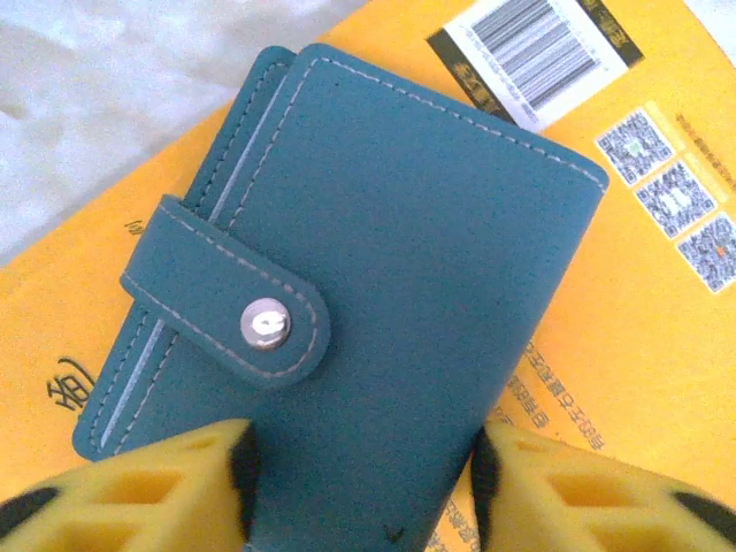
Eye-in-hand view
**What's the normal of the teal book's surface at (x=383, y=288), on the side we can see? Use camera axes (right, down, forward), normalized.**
x=-0.11, y=-0.06, z=-0.99

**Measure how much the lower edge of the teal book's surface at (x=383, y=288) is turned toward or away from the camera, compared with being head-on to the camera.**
2° toward

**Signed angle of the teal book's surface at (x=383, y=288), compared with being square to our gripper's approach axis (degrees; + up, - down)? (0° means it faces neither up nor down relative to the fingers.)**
29

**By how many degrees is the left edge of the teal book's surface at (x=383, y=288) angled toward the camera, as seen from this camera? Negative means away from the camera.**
-4

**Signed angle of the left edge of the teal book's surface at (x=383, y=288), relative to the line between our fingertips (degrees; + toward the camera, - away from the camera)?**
-6

